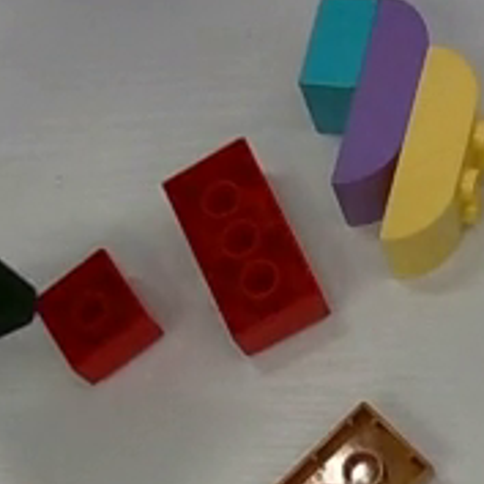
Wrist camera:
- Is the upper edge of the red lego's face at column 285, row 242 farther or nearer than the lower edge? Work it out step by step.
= Normal (right, down, forward): (-0.21, -0.40, -0.89)
Result: Farther
